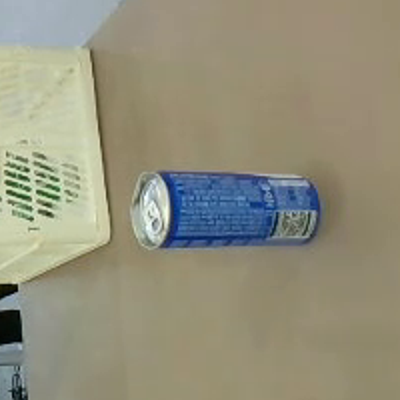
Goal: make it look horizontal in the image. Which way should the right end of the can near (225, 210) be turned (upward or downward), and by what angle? Turn it 1° up.
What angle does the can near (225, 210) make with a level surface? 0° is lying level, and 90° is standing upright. 83°.
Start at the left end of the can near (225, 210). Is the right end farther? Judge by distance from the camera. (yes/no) Yes.
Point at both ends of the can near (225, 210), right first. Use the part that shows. (319, 213) and (130, 209)
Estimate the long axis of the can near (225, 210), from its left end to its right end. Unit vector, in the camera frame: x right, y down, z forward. (0.91, 0.01, 0.42)
